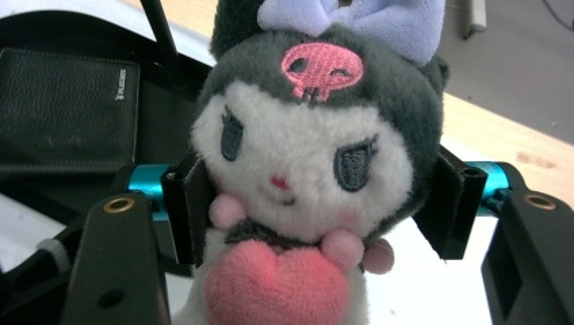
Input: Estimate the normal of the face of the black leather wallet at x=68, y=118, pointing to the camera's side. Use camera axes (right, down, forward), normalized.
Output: (0.38, -0.50, -0.77)
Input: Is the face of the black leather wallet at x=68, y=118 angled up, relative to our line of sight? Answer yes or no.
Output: Yes.
